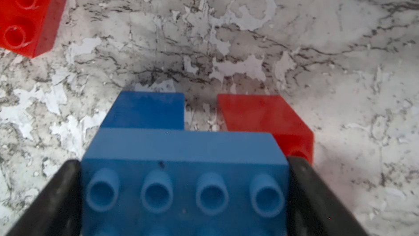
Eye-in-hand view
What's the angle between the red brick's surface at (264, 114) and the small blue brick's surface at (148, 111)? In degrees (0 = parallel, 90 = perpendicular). 2°
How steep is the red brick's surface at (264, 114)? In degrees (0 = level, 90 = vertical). 88°
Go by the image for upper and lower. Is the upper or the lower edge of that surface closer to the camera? the lower edge
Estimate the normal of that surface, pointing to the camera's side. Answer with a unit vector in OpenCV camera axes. (0.04, -0.91, -0.41)
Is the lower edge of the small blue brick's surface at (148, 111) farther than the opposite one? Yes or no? no
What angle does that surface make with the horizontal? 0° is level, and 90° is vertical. 88°
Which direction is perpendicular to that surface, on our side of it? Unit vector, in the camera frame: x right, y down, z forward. (0.08, -0.91, -0.40)
